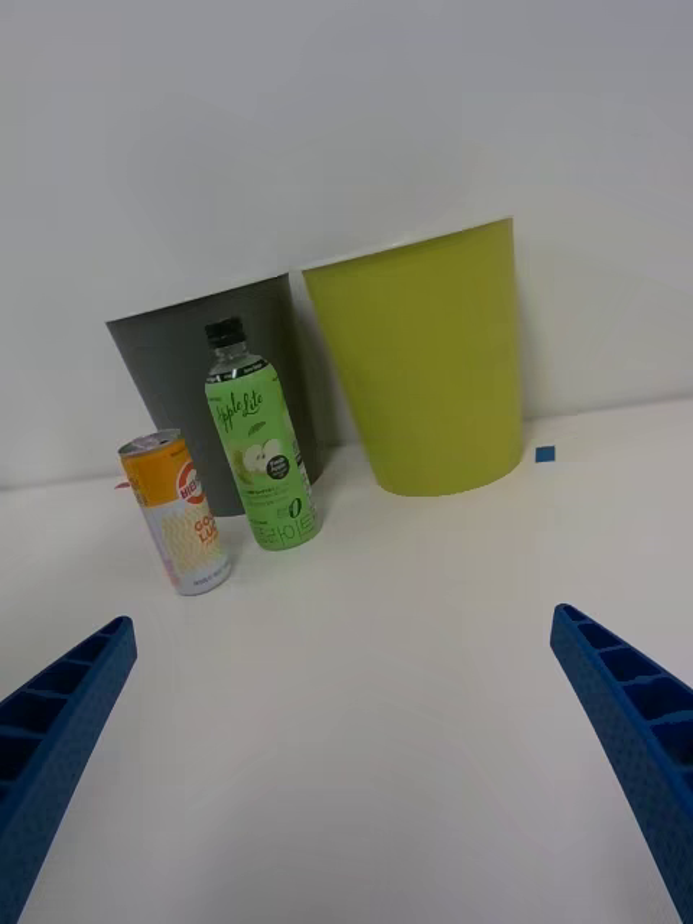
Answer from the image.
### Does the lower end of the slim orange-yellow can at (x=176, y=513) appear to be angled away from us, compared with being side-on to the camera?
yes

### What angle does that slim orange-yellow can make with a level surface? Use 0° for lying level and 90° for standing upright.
89 degrees

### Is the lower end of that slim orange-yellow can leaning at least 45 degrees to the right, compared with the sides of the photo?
no

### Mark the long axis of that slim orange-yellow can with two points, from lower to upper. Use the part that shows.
(x=208, y=590) and (x=145, y=435)

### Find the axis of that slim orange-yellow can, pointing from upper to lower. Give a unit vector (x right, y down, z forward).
(0.25, 0.90, 0.35)

